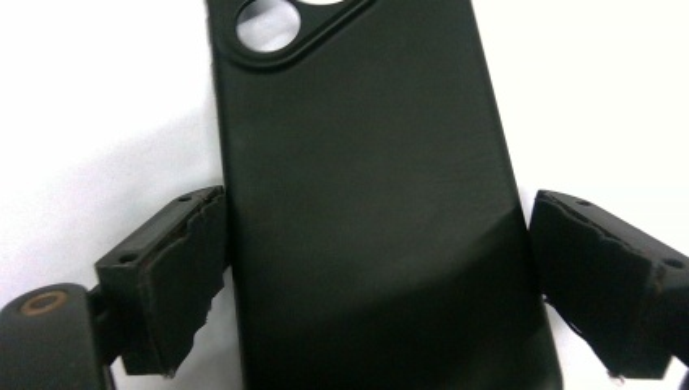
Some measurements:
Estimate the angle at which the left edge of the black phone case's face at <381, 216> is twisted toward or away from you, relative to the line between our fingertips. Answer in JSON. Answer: {"direction": "away", "degrees": 1}
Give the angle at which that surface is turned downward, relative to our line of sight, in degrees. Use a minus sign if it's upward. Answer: -6
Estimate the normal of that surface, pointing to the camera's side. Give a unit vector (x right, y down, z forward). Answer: x=-0.03, y=-0.16, z=-0.99
